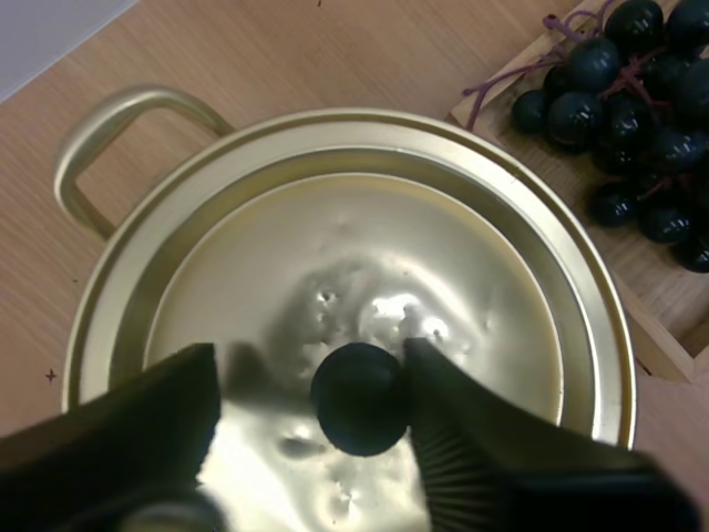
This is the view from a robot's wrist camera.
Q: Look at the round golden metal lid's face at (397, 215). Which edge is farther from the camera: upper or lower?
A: The upper edge
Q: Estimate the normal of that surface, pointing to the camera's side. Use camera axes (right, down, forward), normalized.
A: x=0.06, y=-0.08, z=-1.00
